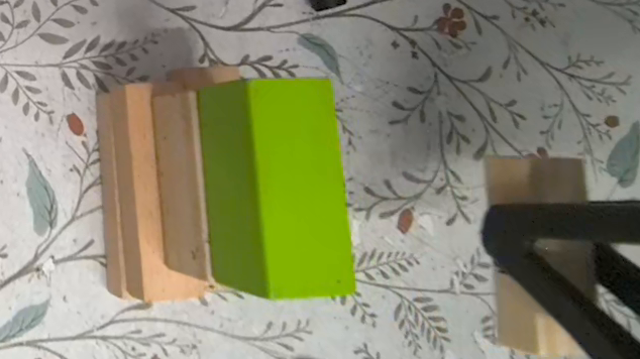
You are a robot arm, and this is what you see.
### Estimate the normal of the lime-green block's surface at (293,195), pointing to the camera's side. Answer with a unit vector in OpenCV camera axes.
x=0.62, y=-0.01, z=-0.79

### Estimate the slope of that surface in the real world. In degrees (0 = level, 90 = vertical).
1 deg

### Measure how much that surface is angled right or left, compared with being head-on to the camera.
Right by 36 deg

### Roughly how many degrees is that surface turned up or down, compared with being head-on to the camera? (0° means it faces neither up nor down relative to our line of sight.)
Down by 1 deg

